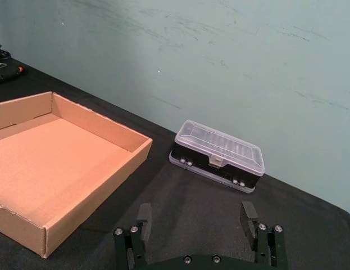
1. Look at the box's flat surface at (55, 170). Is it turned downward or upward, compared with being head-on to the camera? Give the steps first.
Normal (right, down, forward): x=0.31, y=-0.84, z=-0.45
Result: upward
